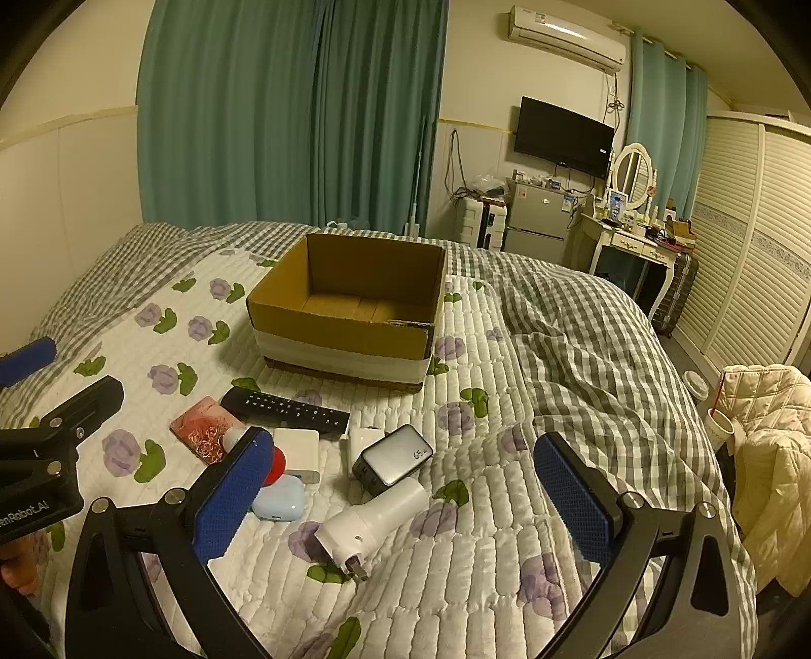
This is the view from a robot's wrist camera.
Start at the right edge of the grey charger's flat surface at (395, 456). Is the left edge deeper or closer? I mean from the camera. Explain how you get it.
Normal (right, down, forward): (0.34, -0.71, -0.62)
Result: Closer

